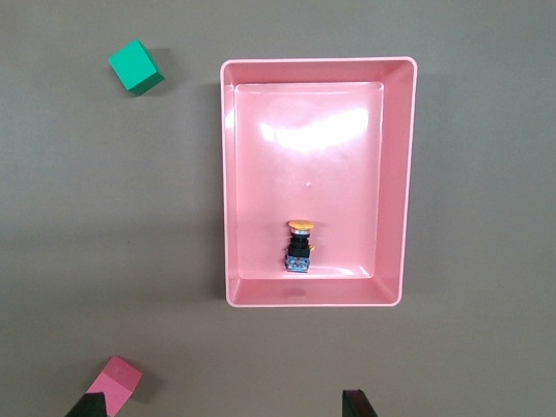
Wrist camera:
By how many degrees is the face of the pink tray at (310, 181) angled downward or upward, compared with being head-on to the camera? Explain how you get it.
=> Normal (right, down, forward): [0.03, 0.13, -0.99]
Result: 4° down
